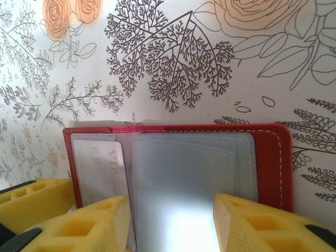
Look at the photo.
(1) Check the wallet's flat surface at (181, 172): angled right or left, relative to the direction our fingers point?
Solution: left
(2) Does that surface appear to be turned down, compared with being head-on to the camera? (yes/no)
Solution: yes
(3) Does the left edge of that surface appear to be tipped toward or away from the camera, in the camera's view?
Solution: away
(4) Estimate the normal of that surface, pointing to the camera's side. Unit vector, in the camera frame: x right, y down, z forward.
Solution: (-0.56, 0.15, -0.82)
